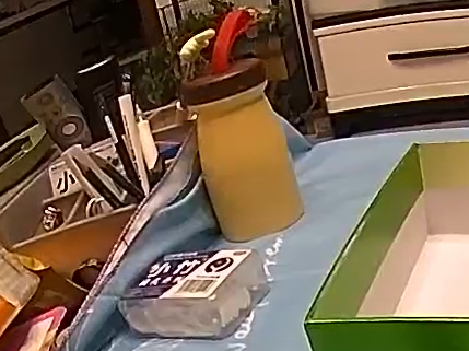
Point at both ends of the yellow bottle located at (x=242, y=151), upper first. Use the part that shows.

(x=222, y=69) and (x=263, y=235)

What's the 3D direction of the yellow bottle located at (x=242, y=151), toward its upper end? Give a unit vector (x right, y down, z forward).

[-0.28, -0.93, -0.26]

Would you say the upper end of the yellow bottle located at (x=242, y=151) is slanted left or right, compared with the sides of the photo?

Left

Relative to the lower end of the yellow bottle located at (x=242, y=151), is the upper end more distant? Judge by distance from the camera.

No

